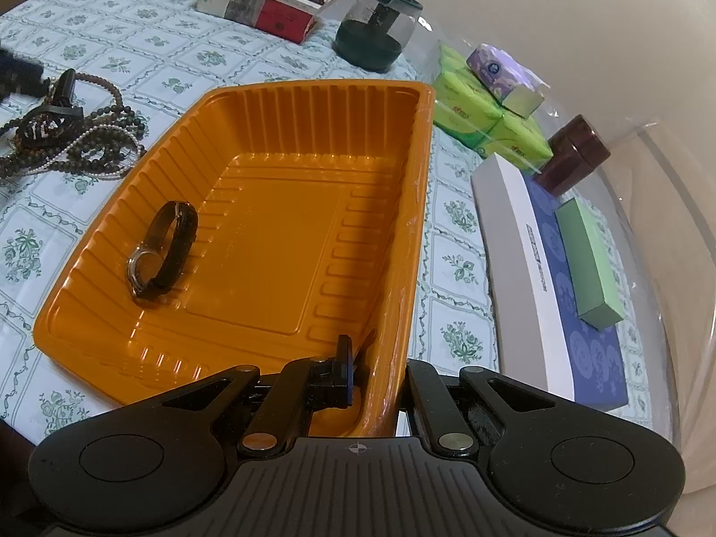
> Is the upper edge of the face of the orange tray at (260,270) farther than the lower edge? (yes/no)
yes
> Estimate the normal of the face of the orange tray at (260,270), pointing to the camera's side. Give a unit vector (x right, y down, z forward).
(-0.05, -0.56, -0.83)
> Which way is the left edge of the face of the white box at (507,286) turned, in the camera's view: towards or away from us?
away from us
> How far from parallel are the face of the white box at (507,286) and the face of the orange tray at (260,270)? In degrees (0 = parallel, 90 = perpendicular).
51 degrees
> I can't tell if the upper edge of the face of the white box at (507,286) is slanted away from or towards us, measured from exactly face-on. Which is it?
away from us
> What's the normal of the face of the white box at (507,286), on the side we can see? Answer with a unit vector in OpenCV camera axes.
(-0.81, -0.35, -0.47)
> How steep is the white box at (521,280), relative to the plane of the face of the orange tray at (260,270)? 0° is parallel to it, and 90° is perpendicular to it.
2 degrees
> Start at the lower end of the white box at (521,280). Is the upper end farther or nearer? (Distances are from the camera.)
farther
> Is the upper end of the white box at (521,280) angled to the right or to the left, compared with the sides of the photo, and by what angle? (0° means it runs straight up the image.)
11 degrees to the left
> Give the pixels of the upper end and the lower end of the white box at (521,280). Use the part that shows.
(488,155) and (538,407)
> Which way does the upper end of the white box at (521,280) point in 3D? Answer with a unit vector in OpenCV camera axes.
(0.07, -0.84, 0.53)
